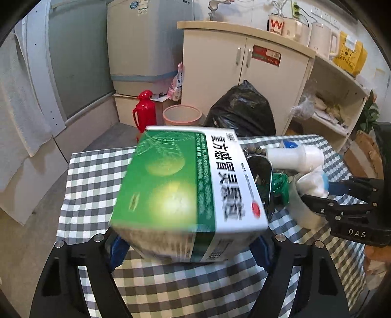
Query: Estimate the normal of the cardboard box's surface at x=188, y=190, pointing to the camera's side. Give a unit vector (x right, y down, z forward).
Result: [0.07, -0.73, -0.68]
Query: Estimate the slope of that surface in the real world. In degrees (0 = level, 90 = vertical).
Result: 3°
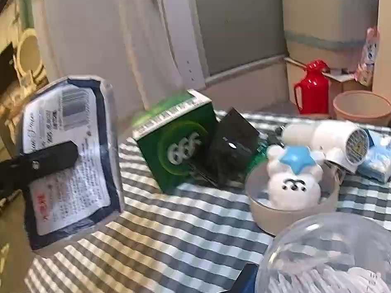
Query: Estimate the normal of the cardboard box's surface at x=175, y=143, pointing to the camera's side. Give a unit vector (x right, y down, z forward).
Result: [0.28, 0.32, -0.90]
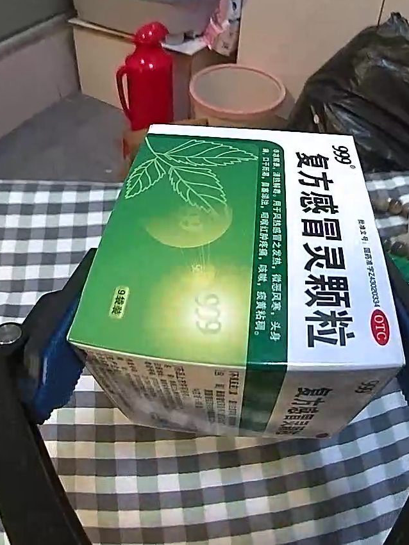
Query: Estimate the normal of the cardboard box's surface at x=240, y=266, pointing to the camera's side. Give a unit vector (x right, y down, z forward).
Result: [-0.04, -0.55, -0.83]
